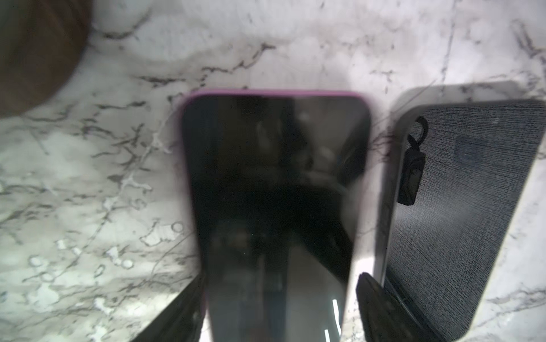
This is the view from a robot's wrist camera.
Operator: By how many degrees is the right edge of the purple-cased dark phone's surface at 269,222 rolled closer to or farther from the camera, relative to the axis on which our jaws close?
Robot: 7 degrees farther.
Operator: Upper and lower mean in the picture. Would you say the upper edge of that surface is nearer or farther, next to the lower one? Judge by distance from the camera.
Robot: Nearer.
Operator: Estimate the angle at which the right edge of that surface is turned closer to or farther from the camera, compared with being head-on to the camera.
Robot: 5 degrees farther.
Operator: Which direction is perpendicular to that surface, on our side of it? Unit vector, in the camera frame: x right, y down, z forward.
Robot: (0.09, 0.28, -0.96)
